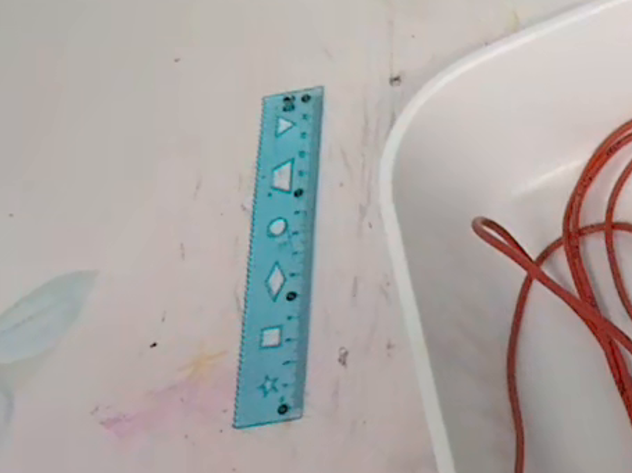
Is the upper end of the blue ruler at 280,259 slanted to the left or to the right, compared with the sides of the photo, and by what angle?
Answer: Right by 5 degrees
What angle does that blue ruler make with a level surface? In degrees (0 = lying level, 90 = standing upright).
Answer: 0 degrees
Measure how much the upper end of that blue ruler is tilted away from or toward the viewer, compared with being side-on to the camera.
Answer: Away by 31 degrees
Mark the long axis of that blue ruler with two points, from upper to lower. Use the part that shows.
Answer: 294,83 and 265,430
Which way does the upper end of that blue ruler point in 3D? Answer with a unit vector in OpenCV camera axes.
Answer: (0.08, -0.84, 0.53)
